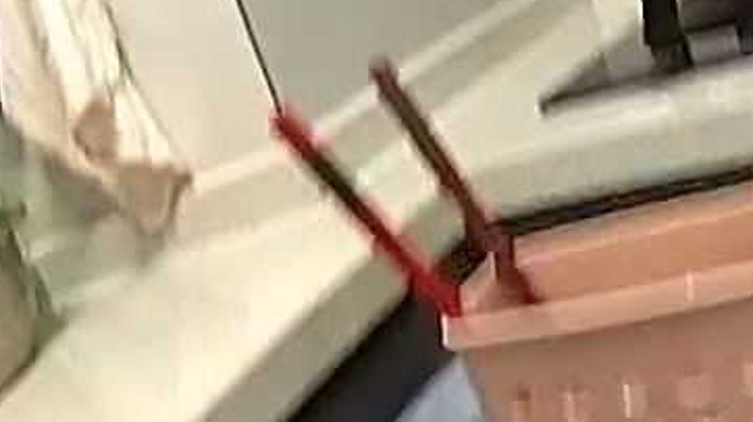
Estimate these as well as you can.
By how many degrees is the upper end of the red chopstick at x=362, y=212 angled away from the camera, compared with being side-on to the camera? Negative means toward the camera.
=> -1
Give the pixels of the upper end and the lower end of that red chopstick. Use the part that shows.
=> x=271, y=109 and x=455, y=315
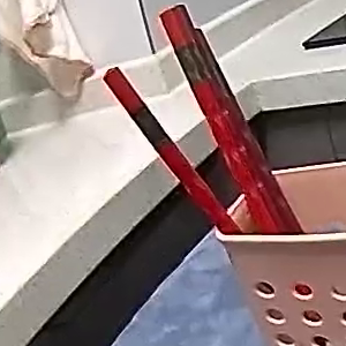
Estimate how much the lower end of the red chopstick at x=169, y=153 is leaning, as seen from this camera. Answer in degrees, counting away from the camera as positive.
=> 6
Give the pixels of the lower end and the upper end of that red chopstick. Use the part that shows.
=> x=234, y=236 and x=107, y=69
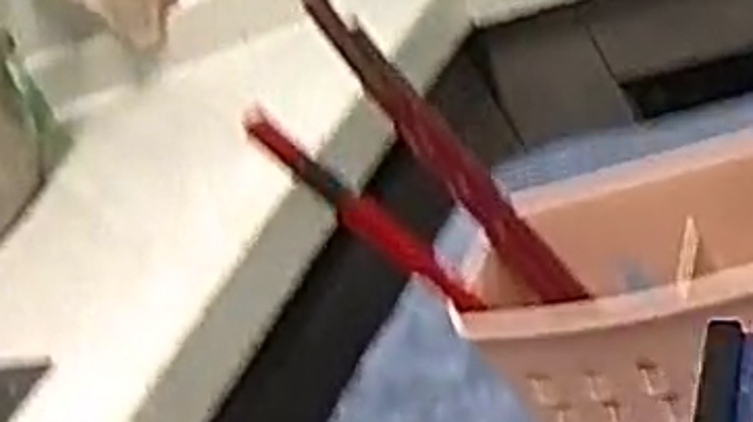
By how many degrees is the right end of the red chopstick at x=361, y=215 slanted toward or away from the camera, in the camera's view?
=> away from the camera by 13°
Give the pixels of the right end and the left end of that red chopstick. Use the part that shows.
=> x=480, y=311 and x=245, y=116
